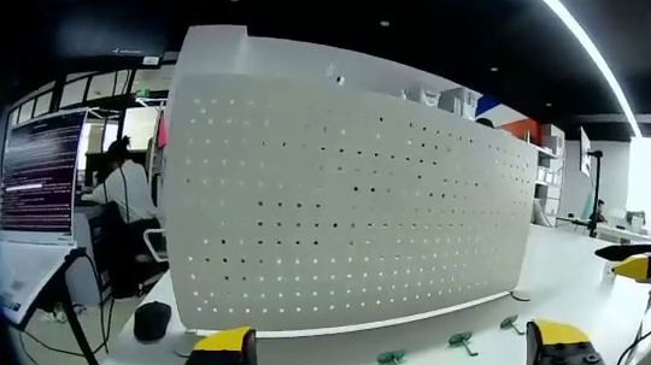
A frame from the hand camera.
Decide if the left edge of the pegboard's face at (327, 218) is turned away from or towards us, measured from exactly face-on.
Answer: towards
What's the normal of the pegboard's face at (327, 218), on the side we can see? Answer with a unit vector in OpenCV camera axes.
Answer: x=0.21, y=0.06, z=-0.98
